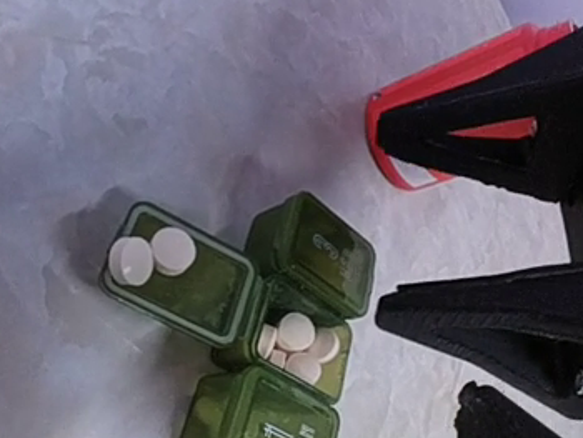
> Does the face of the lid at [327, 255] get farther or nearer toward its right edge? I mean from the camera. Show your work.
Normal (right, down, forward): [0.70, -0.28, -0.65]
Result: Farther.
